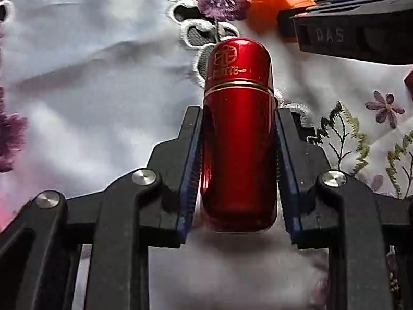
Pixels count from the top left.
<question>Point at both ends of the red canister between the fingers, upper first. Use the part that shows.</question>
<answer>(240,37) and (236,232)</answer>
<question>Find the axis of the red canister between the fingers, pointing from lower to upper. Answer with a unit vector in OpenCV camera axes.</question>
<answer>x=0.06, y=-0.97, z=0.25</answer>
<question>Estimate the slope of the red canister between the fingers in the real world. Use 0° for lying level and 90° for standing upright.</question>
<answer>3°.</answer>
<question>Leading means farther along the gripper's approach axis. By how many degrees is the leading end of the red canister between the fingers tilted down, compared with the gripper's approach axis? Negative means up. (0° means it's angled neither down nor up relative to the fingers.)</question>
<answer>-38</answer>
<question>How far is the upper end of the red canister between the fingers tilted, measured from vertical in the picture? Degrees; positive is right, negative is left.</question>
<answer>1</answer>
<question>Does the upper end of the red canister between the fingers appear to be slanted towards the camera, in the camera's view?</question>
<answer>Nope.</answer>
